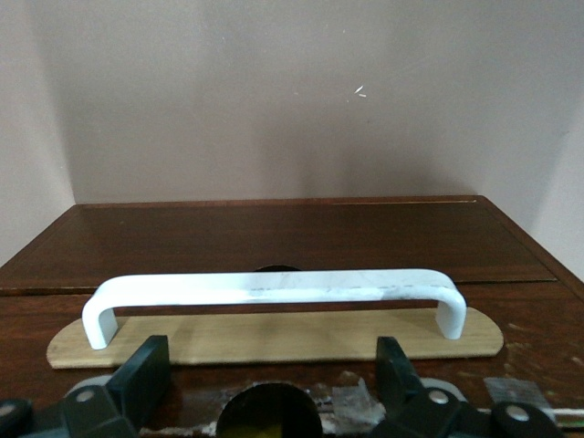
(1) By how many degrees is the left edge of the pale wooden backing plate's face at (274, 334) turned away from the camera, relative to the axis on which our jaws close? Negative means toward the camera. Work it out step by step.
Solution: Normal (right, down, forward): x=-0.02, y=-0.87, z=-0.50
Line between the fingertips: x=1.00, y=-0.02, z=-0.01
Result: 0
